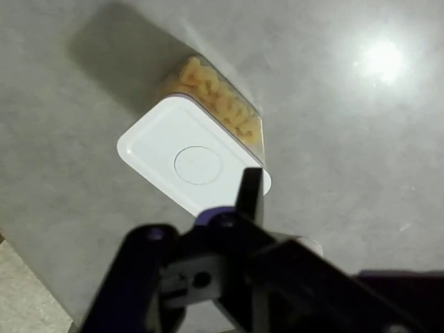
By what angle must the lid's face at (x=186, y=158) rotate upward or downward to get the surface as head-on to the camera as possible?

turn it up by 33 deg

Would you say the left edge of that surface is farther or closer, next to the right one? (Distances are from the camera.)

farther

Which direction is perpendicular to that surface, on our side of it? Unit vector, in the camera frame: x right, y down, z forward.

x=-0.08, y=0.56, z=-0.83

